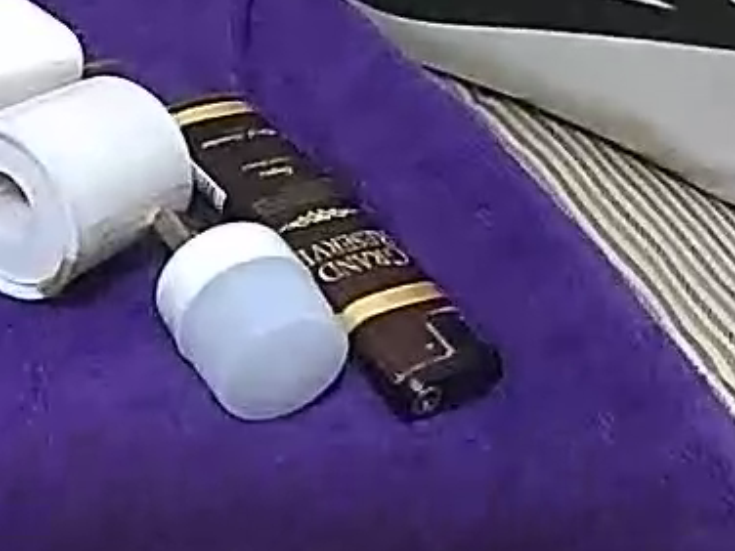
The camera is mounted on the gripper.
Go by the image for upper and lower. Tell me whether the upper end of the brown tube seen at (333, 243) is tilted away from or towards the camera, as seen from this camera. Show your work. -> Ends: upper (186, 93); lower (469, 404)
Axis, lower to upper (right, down, forward): [-0.56, -0.63, 0.53]
Result: away from the camera
